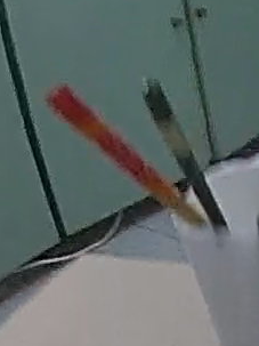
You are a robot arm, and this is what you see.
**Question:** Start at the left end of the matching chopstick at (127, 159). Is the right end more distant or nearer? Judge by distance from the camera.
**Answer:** More distant.

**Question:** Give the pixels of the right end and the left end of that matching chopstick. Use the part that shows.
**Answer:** (204, 227) and (51, 90)

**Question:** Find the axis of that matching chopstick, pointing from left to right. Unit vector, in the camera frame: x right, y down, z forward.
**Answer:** (0.71, 0.60, 0.37)

